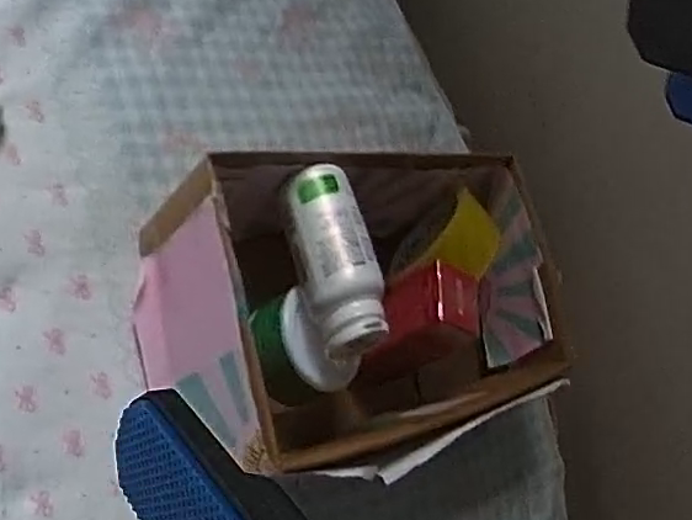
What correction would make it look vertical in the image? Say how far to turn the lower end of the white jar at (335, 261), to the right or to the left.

Turn it 14° left.

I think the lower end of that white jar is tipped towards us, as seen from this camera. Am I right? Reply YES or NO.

YES

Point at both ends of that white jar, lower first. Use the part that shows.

(357, 356) and (308, 166)

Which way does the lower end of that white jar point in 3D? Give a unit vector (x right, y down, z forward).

x=0.28, y=0.91, z=-0.30

